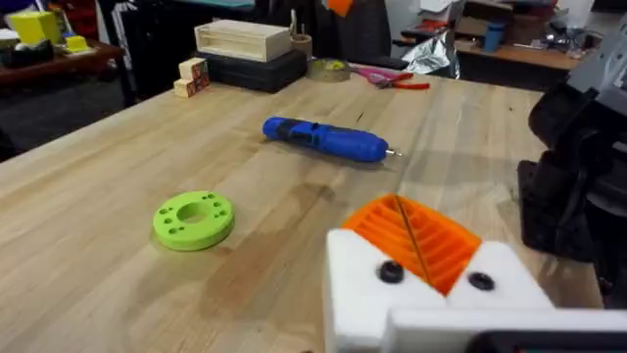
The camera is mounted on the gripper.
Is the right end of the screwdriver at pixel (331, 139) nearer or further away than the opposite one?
Nearer.

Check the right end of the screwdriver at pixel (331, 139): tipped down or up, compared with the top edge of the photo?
Down.

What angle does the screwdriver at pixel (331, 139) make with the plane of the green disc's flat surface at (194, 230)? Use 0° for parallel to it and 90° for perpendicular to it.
2°.

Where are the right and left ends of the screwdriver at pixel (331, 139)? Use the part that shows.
(401, 155) and (263, 124)

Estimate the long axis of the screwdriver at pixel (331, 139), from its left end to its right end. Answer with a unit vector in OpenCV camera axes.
x=0.90, y=0.25, z=-0.36

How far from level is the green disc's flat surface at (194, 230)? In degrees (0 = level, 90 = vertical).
1°.

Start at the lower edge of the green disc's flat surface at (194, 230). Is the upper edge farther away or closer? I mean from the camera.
Farther away.

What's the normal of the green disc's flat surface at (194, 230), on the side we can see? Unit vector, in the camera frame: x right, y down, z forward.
x=0.03, y=-0.82, z=-0.57

